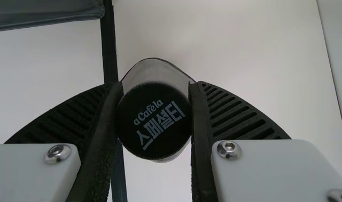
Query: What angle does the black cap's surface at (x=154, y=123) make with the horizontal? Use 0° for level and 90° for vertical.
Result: 11°.
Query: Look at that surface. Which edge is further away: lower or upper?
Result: Lower.
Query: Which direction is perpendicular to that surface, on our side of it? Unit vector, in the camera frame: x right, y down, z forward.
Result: [-0.02, 0.17, -0.99]
